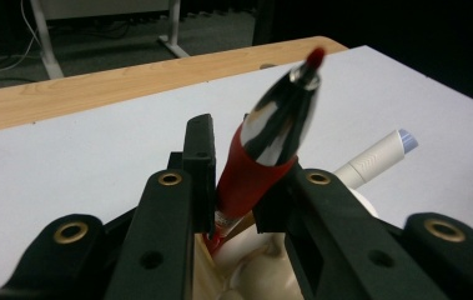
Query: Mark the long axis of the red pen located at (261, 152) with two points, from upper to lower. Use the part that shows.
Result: (320, 47) and (206, 249)
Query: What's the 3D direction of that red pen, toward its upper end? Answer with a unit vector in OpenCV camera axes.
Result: [0.29, -0.64, -0.71]
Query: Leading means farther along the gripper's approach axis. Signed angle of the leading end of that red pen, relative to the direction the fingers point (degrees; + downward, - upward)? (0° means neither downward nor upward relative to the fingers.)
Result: 59
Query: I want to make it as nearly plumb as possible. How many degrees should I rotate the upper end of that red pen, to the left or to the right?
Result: turn it 5° to the left
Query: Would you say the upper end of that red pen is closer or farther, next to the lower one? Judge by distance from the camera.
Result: closer
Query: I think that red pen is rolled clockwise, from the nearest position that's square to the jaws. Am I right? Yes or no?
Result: yes
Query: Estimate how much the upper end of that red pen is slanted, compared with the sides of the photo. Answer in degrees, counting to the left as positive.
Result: -29
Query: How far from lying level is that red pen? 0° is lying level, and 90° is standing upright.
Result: 85°
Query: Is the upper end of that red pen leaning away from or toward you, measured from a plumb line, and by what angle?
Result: 2° toward me
